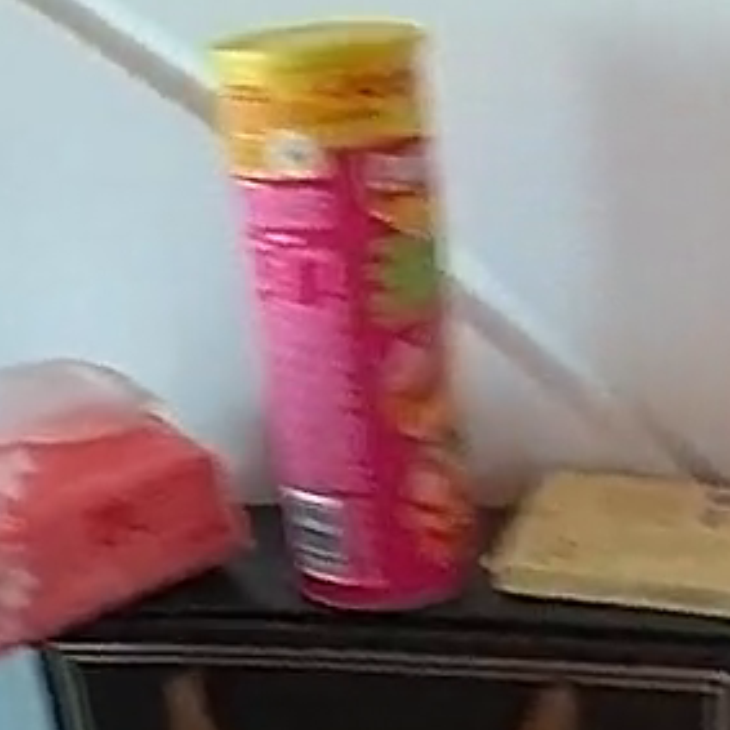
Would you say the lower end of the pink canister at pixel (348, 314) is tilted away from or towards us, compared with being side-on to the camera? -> Away from us
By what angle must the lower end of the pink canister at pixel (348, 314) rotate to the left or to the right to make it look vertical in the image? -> Turn it to the left by 7°
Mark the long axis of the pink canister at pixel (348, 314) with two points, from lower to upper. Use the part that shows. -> (381, 609) and (312, 23)
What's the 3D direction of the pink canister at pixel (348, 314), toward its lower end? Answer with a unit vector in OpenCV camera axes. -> x=0.10, y=0.95, z=0.30
